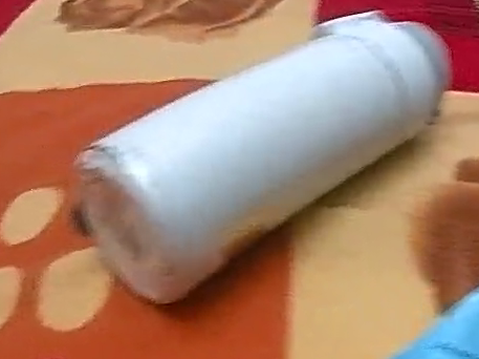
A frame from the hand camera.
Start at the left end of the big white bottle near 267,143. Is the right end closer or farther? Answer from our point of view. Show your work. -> Ends: right 444,46; left 100,257
Axis, left to right (right, down, forward): [0.72, -0.46, 0.52]
Result: farther
